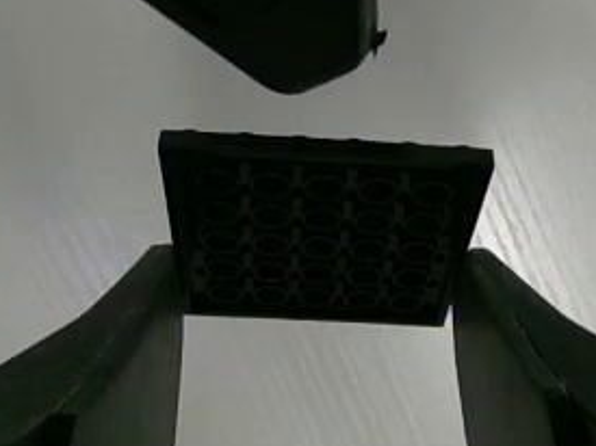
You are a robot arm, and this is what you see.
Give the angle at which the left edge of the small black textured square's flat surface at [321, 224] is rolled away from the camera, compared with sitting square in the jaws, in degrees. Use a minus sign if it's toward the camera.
0
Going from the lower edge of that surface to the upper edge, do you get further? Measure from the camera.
no
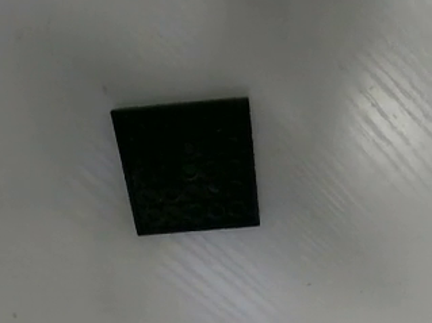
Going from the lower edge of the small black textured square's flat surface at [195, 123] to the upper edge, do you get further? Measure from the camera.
no
